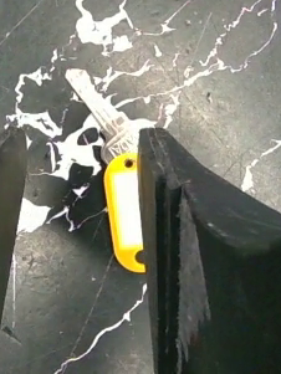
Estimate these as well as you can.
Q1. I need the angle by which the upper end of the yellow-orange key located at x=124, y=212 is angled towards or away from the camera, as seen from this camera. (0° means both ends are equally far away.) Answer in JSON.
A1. {"direction": "towards", "degrees": 14}

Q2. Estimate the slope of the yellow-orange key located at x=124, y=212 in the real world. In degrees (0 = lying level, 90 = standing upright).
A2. 2°

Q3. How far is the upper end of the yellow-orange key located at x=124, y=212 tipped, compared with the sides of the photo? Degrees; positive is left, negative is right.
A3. 4

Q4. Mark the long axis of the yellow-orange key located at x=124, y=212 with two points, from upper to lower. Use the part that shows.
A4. x=119, y=153 and x=128, y=273

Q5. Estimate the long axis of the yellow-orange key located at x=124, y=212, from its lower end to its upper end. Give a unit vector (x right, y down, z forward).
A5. [-0.07, -0.98, -0.19]

